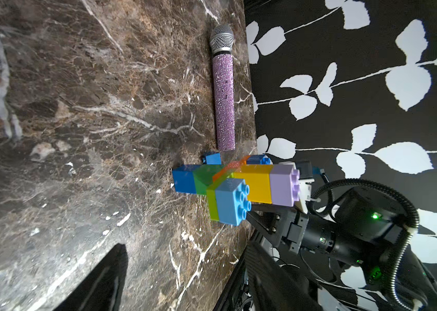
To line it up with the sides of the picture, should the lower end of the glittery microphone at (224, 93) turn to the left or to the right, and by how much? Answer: Turn it left by 3 degrees.
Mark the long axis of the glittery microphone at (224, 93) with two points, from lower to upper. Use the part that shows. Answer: (226, 150) and (220, 25)
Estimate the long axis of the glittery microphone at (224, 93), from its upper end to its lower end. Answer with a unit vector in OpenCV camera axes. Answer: [0.05, 0.99, 0.10]
